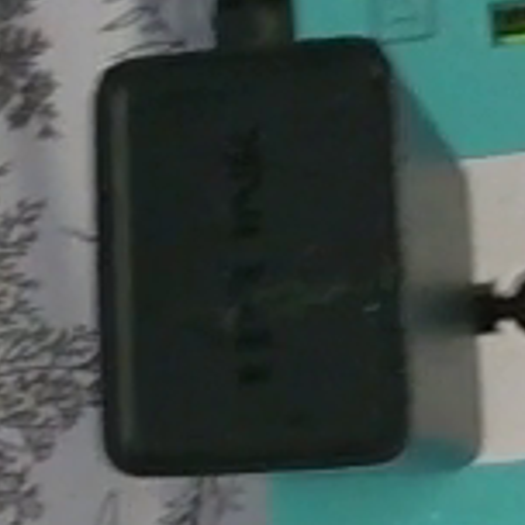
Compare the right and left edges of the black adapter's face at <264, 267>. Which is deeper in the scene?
left
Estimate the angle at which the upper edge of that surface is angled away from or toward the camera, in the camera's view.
9 degrees away
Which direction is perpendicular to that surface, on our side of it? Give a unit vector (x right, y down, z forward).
[-0.23, -0.15, -0.96]
